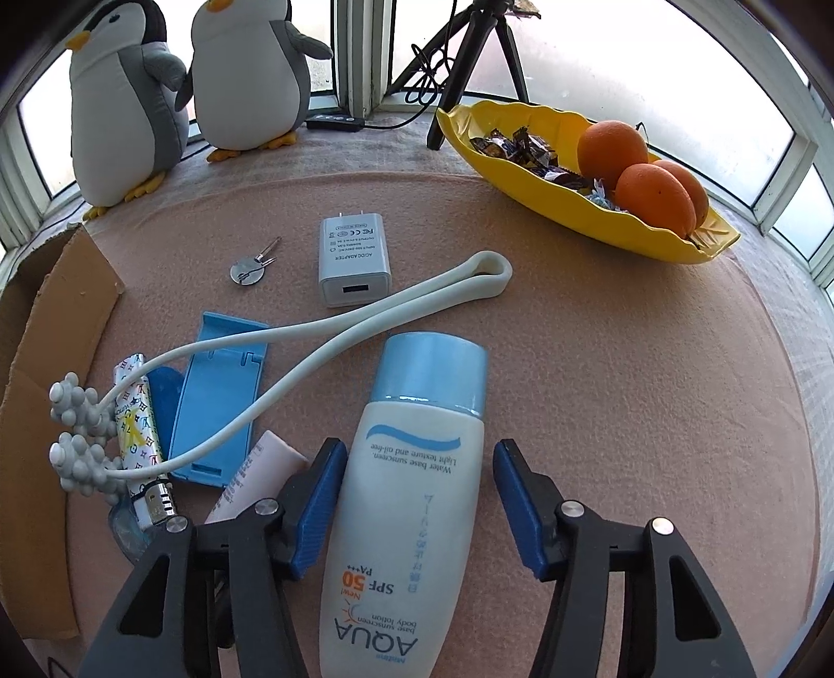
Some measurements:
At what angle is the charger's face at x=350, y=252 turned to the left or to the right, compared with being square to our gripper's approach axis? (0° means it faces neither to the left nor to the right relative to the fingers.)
to the right by 6°
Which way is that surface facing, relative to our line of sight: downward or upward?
upward
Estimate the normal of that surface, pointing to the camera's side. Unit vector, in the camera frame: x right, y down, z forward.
x=0.08, y=-0.51, z=-0.86
